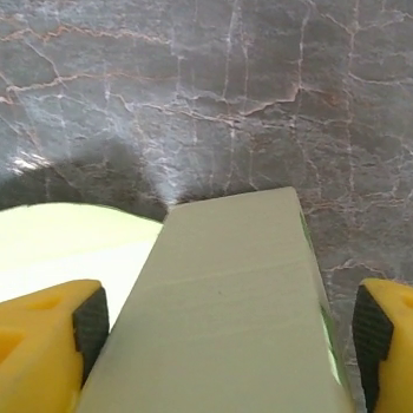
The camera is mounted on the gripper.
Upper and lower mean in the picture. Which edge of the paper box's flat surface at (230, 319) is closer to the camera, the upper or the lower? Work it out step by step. Normal (right, down, forward): [-0.20, -0.93, -0.32]
Result: lower
